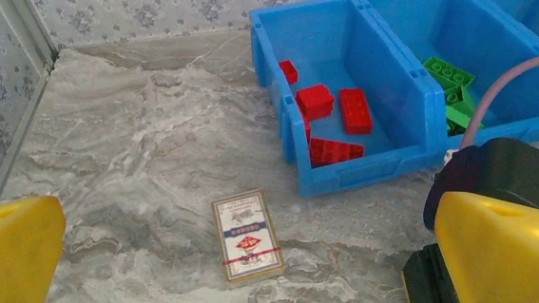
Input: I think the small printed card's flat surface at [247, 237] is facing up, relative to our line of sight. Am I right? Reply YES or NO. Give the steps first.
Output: Normal (right, down, forward): [-0.01, -0.57, -0.82]
Result: YES
